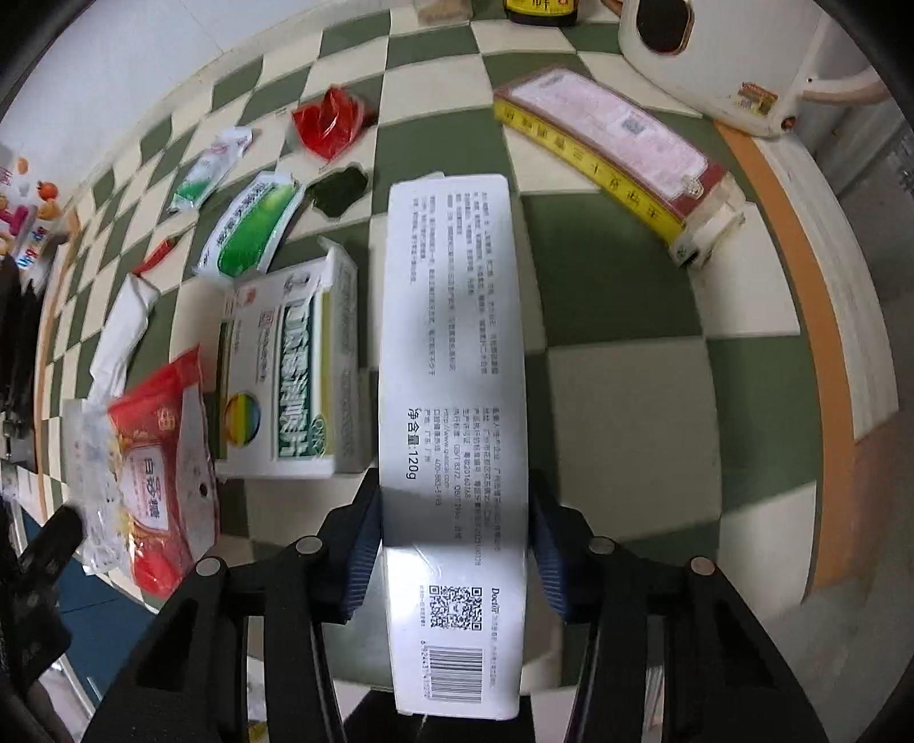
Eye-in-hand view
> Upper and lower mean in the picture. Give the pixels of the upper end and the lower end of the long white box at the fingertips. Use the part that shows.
451,173 and 456,722
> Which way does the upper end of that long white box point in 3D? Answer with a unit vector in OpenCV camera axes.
(-0.01, -0.98, 0.21)
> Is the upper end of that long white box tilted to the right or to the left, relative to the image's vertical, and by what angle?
1° left.
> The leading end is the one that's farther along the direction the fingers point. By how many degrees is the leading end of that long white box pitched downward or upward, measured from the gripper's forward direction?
66° up.
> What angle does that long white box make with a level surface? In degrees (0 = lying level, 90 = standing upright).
1°.
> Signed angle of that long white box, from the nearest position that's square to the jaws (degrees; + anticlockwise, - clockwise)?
1
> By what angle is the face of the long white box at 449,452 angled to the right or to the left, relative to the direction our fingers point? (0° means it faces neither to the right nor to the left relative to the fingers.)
10° left.
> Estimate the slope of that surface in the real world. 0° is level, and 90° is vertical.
2°.
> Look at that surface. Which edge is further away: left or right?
Left.
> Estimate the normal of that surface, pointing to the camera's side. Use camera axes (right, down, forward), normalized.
(-0.14, -0.20, -0.97)
